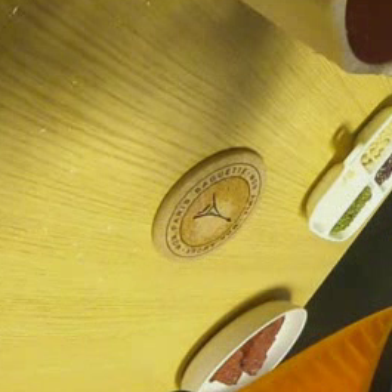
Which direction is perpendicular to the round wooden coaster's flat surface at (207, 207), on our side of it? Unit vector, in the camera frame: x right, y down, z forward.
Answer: [0.66, 0.51, -0.55]
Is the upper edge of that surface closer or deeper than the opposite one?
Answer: closer
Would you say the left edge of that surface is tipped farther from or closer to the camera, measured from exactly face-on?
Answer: closer to the camera
